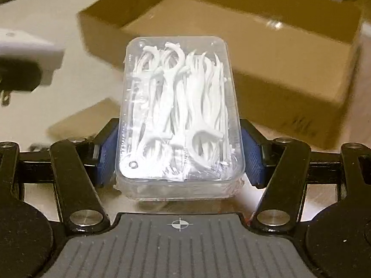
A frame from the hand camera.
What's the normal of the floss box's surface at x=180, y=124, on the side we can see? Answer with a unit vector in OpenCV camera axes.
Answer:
(0.01, -0.46, -0.89)
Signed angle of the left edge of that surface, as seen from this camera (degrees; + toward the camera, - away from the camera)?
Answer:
0
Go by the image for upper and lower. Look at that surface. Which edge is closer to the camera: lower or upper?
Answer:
Lower.
